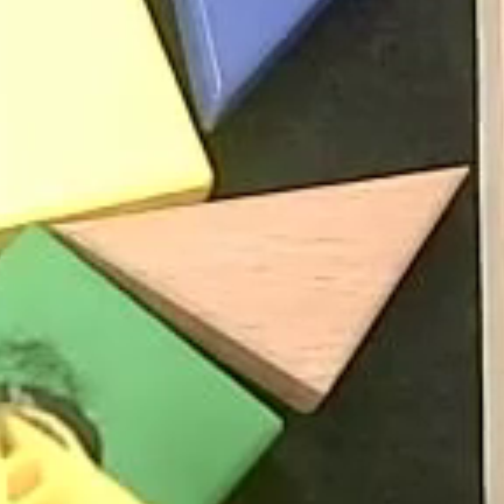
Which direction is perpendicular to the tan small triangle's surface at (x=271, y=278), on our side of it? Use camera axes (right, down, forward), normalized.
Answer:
[0.31, -0.42, -0.85]
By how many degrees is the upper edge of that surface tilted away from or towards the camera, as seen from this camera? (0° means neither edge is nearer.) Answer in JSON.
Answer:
{"direction": "away", "degrees": 26}
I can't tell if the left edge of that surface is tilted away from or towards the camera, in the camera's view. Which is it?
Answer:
towards
